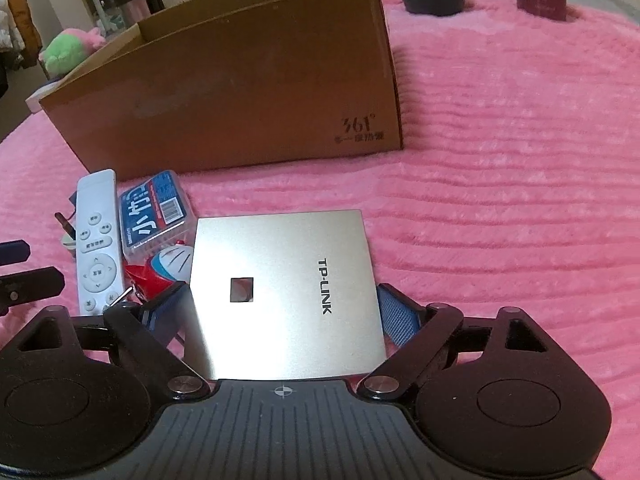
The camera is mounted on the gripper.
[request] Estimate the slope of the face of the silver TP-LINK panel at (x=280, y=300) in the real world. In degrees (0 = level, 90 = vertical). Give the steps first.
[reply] Normal (right, down, forward): x=0.05, y=-0.53, z=-0.85
Up: x=-0.18, y=-0.61, z=-0.77
Result: 14°.
